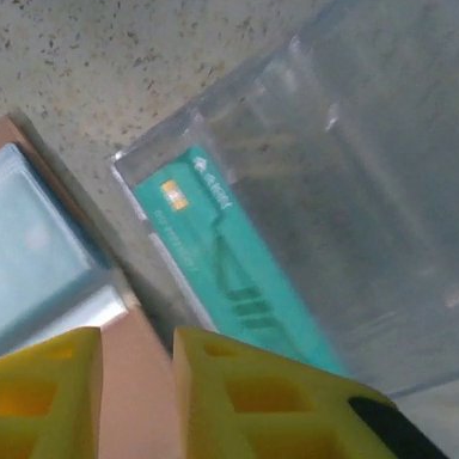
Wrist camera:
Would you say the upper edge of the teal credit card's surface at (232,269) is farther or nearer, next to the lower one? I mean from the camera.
nearer
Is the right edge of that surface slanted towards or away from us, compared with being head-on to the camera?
towards us
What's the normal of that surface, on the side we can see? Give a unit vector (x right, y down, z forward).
x=-0.49, y=0.45, z=-0.74
